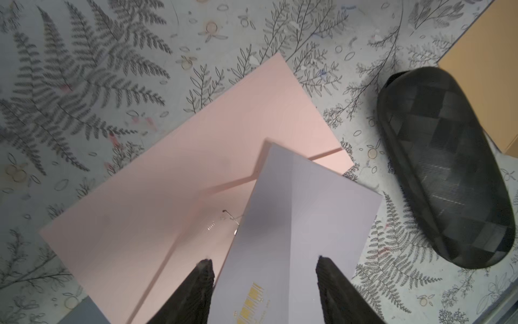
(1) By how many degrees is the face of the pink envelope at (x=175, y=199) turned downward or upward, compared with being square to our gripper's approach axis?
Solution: Upward by 26°.
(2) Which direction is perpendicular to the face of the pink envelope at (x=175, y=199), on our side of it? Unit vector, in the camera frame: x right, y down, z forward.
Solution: (0.10, 0.00, -0.99)
